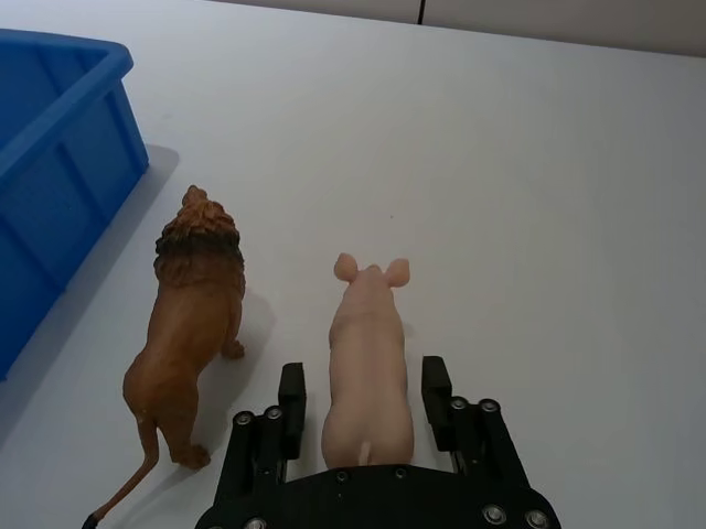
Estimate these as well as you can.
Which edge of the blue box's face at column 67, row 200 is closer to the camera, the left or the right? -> left
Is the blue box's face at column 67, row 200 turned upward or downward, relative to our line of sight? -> down
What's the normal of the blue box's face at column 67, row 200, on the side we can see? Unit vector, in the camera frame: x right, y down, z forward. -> x=0.99, y=0.16, z=0.02
